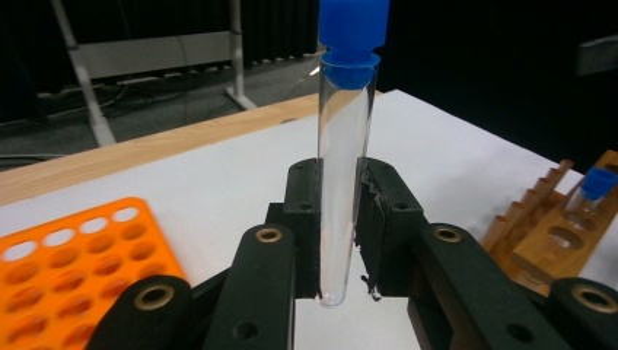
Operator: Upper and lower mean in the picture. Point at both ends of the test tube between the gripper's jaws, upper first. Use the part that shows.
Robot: 350,52 and 331,307
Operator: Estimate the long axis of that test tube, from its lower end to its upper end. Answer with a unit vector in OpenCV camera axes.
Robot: x=0.01, y=-0.83, z=-0.55
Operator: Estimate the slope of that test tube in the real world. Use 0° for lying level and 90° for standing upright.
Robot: 84°
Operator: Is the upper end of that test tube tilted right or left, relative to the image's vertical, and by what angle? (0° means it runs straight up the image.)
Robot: Right by 4°
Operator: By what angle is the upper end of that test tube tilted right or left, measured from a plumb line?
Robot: Left by 6°
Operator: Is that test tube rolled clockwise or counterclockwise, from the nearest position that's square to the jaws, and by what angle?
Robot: 0°
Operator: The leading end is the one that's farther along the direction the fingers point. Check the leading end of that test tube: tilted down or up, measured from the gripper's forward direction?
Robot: Down
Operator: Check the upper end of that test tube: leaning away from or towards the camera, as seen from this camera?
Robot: Towards the camera
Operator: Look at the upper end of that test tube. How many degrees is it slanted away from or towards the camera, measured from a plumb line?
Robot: Away from the camera by 3°
